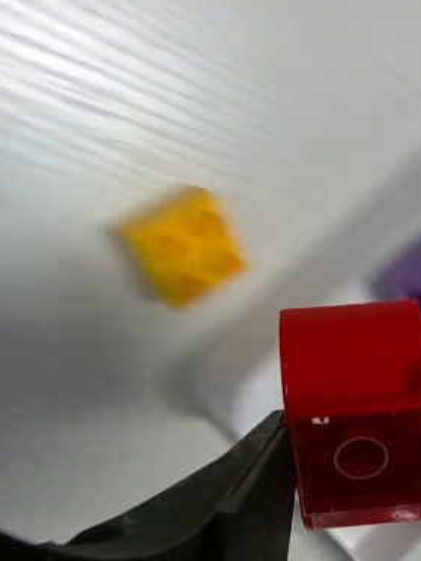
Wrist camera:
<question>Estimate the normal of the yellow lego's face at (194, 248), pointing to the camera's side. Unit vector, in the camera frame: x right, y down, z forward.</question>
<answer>(0.38, 0.23, -0.90)</answer>
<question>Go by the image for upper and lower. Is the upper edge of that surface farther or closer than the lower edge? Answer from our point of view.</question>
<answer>Closer.</answer>
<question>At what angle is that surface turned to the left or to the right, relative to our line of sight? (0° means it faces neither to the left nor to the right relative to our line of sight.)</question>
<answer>To the right by 21°.</answer>
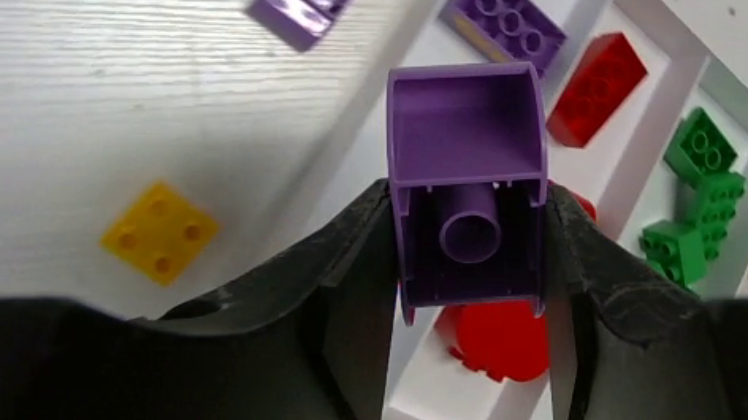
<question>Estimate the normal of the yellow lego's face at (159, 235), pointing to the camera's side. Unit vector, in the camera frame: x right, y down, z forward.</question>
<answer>(0.32, 0.13, -0.94)</answer>
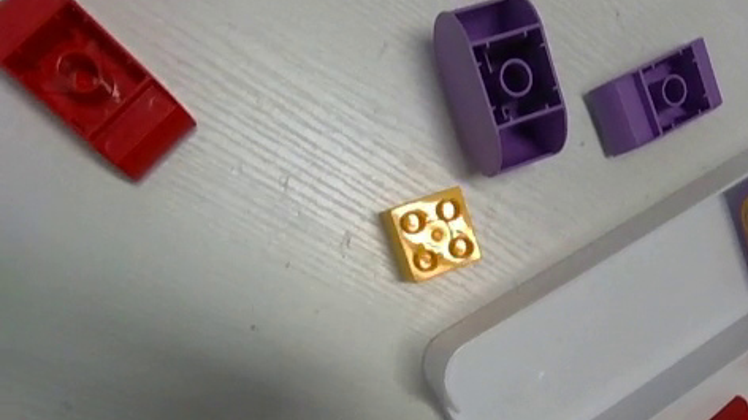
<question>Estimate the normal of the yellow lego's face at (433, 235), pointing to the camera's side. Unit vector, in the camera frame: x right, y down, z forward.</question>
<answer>(0.15, -0.05, -0.99)</answer>
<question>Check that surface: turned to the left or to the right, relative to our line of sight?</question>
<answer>To the right.</answer>
